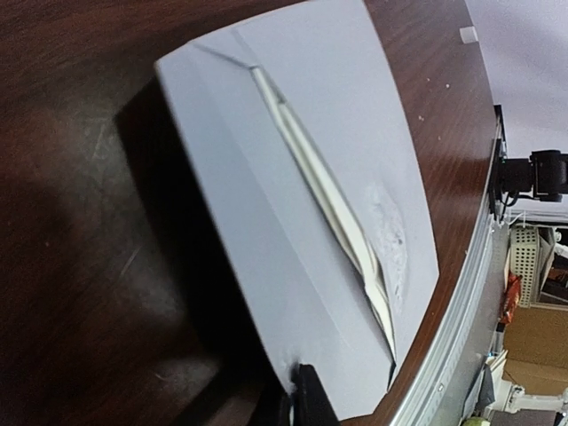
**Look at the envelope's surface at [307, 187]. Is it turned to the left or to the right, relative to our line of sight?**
right

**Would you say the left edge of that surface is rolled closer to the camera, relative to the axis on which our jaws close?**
yes

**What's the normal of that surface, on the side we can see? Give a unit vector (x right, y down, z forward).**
(0.69, 0.00, -0.73)

